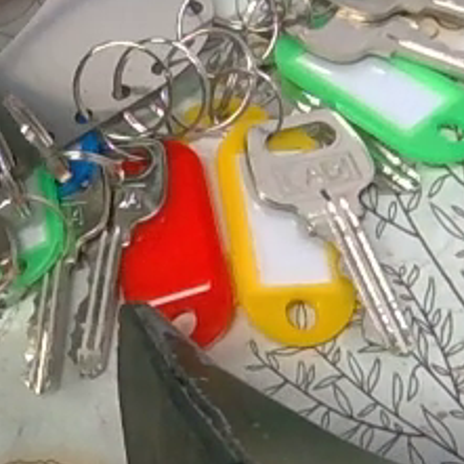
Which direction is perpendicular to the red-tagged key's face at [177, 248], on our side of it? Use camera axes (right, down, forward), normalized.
x=-0.22, y=-0.38, z=-0.90
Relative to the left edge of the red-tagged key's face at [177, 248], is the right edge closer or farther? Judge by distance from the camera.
closer
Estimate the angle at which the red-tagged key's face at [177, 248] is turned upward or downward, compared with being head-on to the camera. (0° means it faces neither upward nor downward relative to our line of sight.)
22 deg upward
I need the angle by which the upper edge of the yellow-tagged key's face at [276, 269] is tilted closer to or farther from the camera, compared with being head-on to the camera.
24 deg farther from the camera
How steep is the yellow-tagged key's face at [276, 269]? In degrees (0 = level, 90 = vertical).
14 deg
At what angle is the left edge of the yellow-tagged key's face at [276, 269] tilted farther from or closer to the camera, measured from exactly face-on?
13 deg closer to the camera
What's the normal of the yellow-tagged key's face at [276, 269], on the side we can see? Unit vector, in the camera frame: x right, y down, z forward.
x=0.16, y=-0.44, z=-0.88
